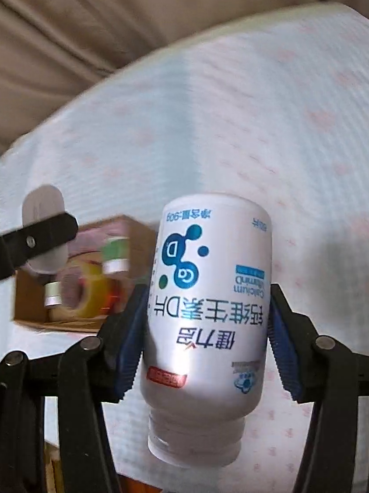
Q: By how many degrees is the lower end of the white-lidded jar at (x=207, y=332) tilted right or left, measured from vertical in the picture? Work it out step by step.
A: Ends: lower (x=191, y=467); upper (x=221, y=194)
Result: Left by 6°
